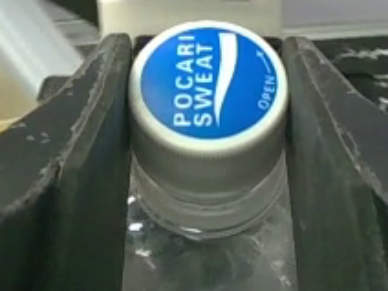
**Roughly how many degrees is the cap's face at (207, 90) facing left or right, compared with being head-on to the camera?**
Left by 3 degrees.

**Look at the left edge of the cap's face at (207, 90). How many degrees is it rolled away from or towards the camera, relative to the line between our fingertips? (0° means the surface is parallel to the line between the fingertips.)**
Away by 1 degree.

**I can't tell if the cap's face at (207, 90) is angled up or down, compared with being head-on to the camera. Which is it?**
Up.

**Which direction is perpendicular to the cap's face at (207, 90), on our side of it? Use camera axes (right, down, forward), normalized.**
[-0.06, -0.49, -0.87]

